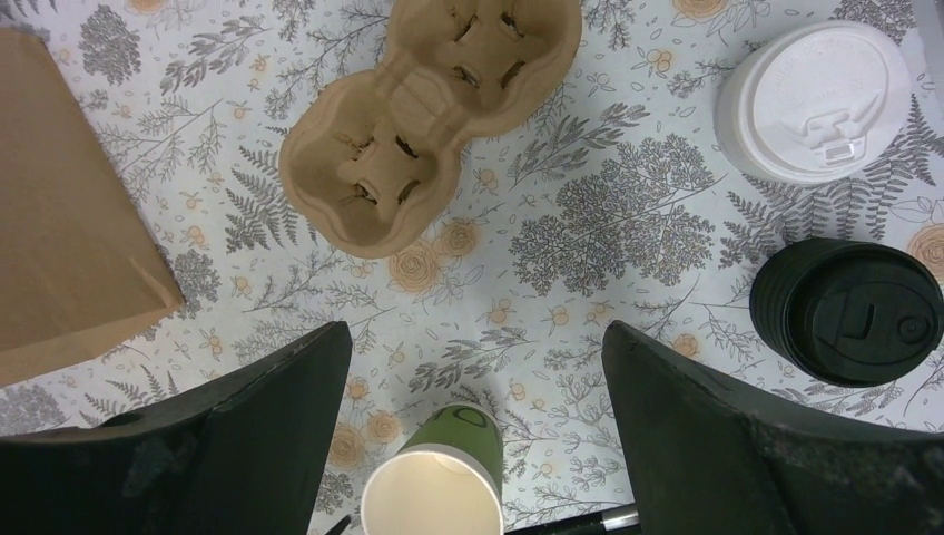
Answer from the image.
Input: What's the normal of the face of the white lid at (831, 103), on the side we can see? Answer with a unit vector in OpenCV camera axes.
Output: (-0.25, 0.13, -0.96)
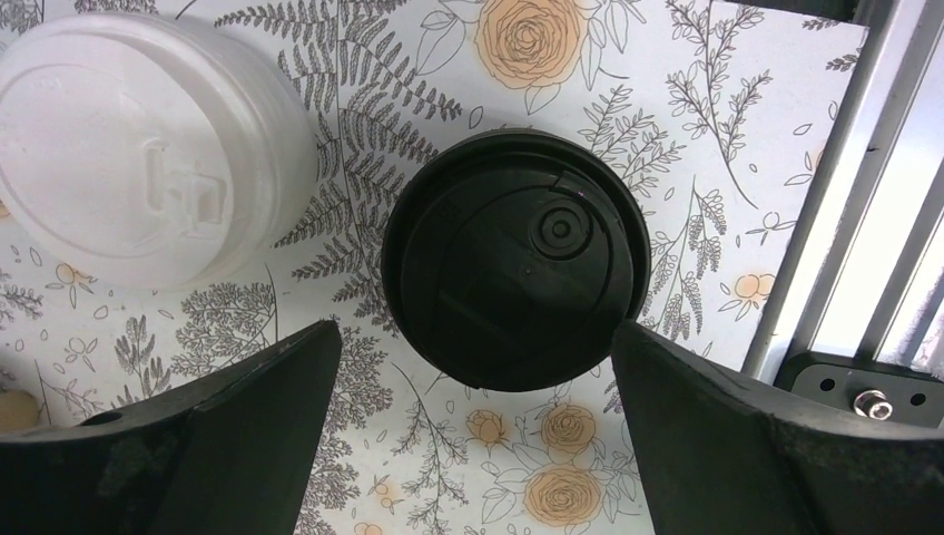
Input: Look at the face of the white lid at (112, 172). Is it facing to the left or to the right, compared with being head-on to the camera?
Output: To the left.
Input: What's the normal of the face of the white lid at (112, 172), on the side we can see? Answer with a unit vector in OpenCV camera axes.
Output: (-0.09, 0.36, -0.93)
